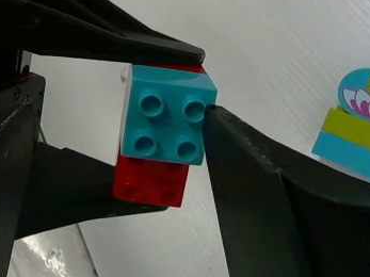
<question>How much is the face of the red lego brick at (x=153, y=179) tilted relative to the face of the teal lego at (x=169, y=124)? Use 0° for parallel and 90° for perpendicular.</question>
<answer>6°</answer>
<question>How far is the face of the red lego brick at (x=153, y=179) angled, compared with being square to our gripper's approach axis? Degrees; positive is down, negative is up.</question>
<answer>-41</answer>
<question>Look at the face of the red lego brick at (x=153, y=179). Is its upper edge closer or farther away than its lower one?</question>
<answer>Closer</answer>
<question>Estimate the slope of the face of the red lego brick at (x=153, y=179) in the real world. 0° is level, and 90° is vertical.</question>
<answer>40°</answer>
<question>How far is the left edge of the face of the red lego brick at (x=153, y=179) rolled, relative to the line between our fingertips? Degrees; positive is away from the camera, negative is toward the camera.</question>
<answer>3</answer>
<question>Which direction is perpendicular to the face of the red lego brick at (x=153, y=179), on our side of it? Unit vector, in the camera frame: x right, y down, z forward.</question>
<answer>(0.08, 0.33, -0.94)</answer>
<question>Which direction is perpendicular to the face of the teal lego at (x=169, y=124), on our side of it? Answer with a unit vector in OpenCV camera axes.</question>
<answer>(0.08, 0.42, -0.90)</answer>
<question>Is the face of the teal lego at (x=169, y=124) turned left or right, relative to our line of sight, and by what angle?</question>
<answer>3° right</answer>
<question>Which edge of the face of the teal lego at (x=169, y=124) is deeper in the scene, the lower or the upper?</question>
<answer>Lower</answer>
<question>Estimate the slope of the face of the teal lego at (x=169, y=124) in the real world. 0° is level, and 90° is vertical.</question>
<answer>43°</answer>
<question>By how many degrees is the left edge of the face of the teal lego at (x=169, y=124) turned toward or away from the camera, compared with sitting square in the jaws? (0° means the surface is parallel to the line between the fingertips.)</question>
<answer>3° away</answer>
